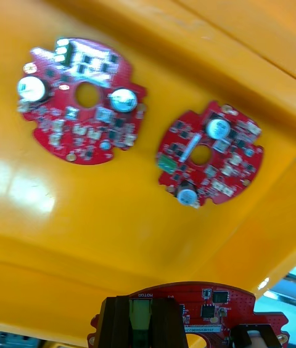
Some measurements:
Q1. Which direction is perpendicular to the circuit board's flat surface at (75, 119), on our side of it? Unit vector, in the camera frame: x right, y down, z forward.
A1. (0.13, 0.29, -0.95)

